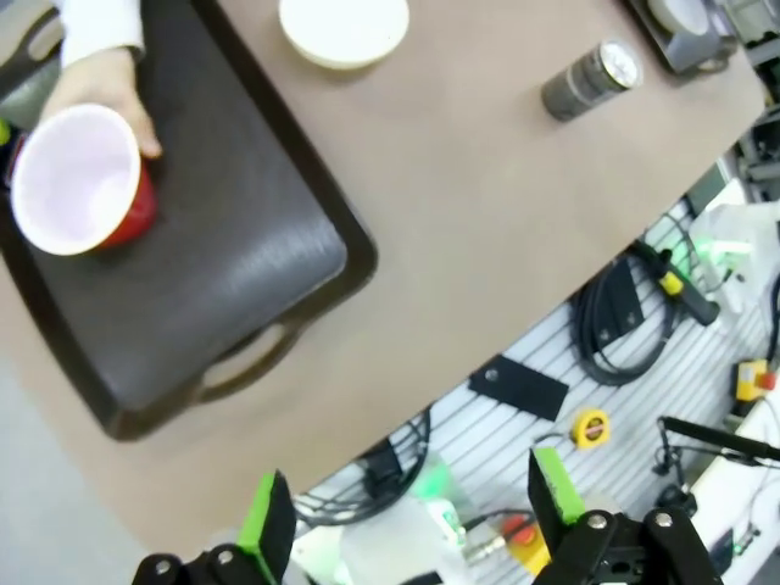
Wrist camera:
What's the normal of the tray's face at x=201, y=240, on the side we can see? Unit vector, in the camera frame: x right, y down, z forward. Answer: (0.26, 0.02, -0.97)
